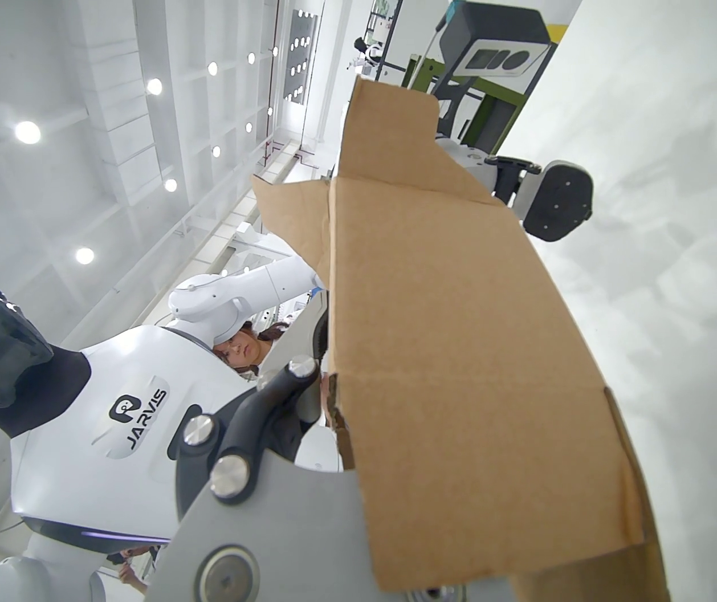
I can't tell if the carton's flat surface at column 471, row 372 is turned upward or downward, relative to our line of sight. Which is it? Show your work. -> Normal (right, down, forward): x=0.13, y=-0.51, z=-0.85
Result: up
